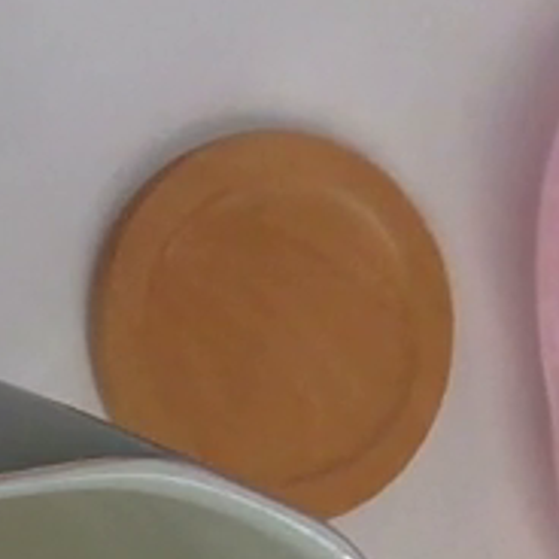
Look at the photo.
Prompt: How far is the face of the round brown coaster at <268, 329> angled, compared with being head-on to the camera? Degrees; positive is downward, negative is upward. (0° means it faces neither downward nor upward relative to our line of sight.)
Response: -7

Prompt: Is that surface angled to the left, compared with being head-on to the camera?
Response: Nope

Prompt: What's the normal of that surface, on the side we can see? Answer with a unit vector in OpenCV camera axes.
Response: (0.58, -0.13, -0.80)

